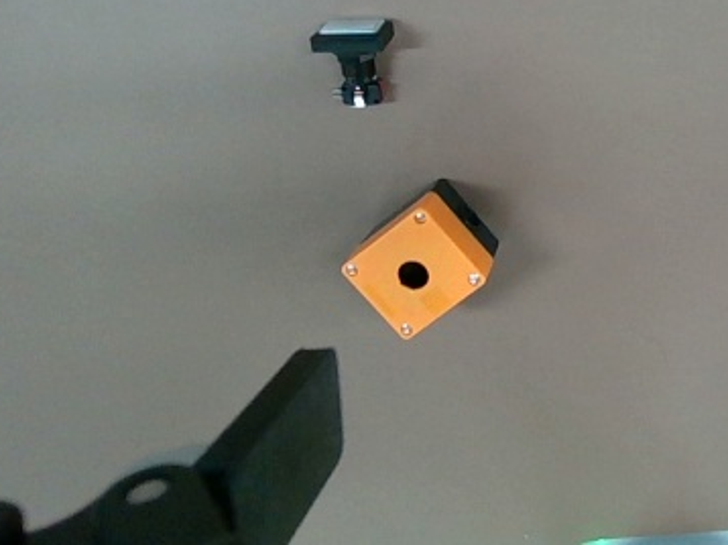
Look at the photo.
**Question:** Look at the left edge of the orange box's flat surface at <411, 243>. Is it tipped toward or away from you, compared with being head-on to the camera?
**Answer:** Away

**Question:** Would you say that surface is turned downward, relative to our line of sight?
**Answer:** Yes

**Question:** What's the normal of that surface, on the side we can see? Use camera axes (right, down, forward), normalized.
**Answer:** x=-0.35, y=0.42, z=-0.84

